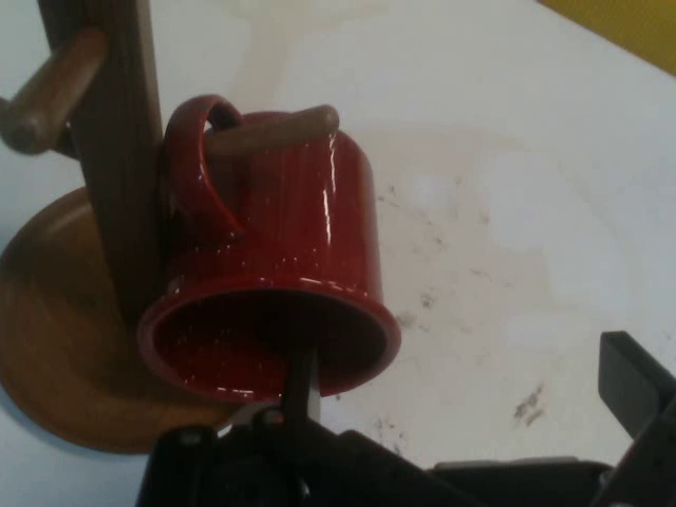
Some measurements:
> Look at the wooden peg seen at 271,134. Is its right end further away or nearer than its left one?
nearer
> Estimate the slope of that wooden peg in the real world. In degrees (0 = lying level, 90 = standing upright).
34°
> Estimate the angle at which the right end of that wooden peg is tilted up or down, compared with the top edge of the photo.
13° up
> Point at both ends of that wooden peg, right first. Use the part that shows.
339,118 and 203,149
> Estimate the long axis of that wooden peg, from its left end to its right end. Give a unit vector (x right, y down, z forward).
x=0.92, y=-0.14, z=-0.37
